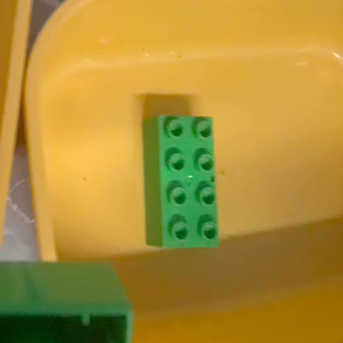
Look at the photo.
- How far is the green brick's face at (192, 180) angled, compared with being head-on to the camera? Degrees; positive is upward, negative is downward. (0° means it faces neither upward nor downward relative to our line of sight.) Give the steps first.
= Normal (right, down, forward): x=0.43, y=-0.08, z=-0.90
Result: 4
